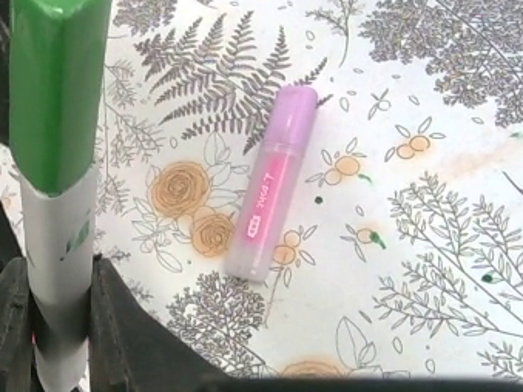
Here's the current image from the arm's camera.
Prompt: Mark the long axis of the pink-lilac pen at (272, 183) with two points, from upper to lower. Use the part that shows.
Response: (303, 85) and (241, 278)

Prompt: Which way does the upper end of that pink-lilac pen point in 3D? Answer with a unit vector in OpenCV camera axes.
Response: [0.28, -0.90, 0.32]

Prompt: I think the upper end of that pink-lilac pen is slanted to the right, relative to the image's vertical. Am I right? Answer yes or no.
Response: Yes.

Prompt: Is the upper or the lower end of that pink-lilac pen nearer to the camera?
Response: Lower.

